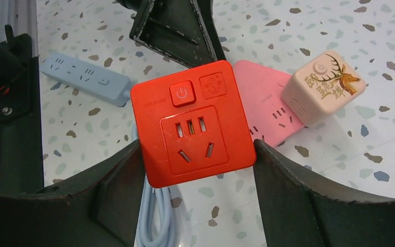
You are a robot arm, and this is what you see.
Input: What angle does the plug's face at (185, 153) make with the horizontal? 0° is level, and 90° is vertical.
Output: 20°
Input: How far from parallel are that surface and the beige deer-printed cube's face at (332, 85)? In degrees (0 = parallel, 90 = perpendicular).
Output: 10°
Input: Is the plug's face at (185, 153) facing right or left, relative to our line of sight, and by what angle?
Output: left by 8°
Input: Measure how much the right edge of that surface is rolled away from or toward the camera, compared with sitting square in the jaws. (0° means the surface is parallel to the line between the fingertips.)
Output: toward by 4°
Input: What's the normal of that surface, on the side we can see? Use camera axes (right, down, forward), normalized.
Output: x=-0.09, y=-0.10, z=-0.99
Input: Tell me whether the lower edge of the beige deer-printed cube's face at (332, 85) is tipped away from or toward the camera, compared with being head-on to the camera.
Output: toward
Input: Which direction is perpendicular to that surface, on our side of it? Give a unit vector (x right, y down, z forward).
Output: x=-0.08, y=-0.26, z=-0.96
